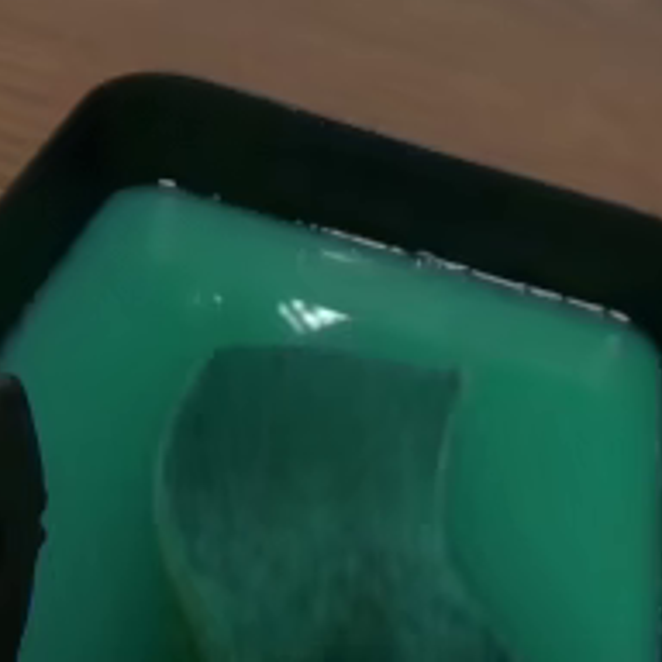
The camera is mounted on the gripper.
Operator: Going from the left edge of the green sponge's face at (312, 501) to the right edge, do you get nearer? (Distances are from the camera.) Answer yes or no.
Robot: no
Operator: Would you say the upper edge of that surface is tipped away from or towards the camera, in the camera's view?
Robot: away from the camera
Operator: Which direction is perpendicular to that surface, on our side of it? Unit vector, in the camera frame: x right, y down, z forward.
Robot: (0.16, -0.64, -0.75)
